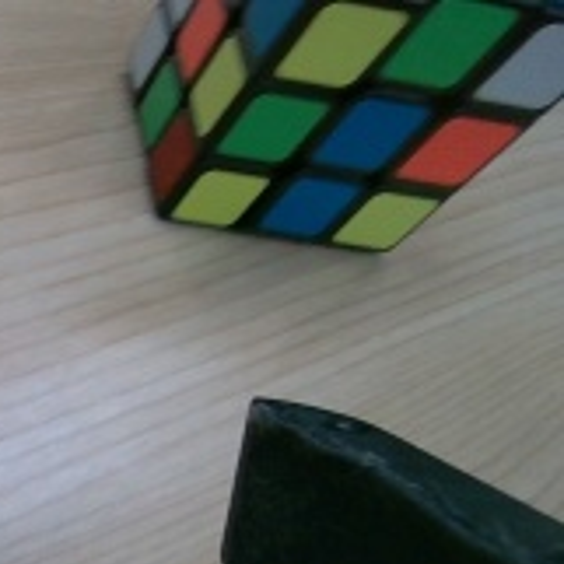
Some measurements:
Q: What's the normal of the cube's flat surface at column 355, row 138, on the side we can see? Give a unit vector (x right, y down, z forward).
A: (0.22, 0.73, -0.64)
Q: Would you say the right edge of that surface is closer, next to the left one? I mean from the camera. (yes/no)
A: No
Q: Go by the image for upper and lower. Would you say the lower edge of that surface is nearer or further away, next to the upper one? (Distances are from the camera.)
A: Further away
